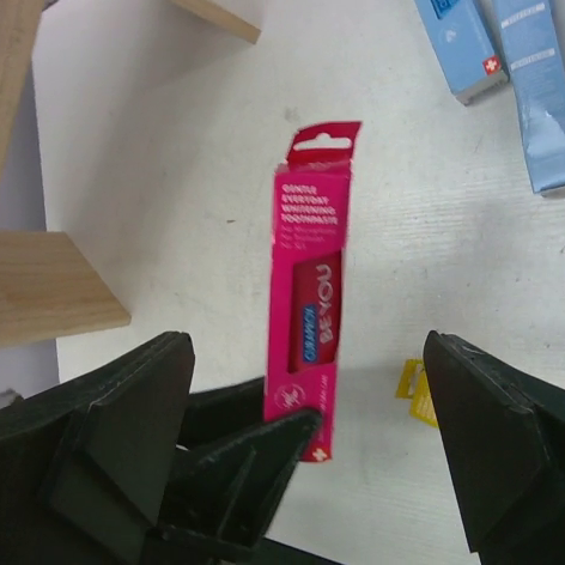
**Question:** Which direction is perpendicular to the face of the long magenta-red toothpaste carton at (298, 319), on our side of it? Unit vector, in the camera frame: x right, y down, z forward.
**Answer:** (0.07, 0.33, -0.94)

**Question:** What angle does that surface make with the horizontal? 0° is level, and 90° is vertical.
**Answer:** 44°

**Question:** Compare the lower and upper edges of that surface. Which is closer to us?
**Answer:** the upper edge

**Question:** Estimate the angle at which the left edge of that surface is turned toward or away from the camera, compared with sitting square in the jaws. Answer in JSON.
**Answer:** {"direction": "toward", "degrees": 7}

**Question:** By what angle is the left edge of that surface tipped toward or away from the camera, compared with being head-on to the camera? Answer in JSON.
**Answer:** {"direction": "toward", "degrees": 6}

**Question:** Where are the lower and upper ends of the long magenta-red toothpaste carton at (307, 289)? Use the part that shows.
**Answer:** (296, 460) and (318, 120)

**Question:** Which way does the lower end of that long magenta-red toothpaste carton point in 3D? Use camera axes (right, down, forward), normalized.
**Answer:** (-0.04, 0.95, 0.30)

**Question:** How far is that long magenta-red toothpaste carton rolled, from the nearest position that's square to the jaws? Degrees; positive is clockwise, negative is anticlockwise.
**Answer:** 4

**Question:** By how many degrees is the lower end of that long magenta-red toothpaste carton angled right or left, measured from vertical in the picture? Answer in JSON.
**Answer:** {"direction": "left", "degrees": 4}

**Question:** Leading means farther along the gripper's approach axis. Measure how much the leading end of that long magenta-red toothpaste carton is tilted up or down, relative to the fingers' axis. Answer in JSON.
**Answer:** {"direction": "up", "degrees": 57}

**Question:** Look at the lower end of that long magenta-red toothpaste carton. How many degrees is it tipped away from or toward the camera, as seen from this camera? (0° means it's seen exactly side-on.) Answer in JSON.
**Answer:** {"direction": "away", "degrees": 20}

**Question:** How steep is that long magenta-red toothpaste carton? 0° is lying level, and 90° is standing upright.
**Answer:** 8°

